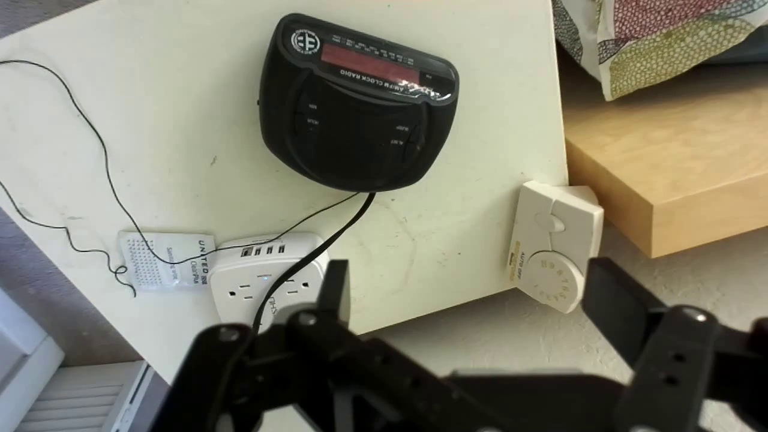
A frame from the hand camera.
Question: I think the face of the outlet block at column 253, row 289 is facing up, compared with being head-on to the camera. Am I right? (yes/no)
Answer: No

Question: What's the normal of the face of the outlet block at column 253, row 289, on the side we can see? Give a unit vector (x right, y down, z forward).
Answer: (0.09, 0.51, -0.85)

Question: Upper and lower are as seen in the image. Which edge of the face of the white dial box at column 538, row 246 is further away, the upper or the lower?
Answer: The lower edge

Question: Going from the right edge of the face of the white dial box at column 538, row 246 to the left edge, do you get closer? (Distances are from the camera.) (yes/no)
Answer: No

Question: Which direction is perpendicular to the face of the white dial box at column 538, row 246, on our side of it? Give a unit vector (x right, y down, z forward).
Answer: (-0.82, 0.24, -0.52)

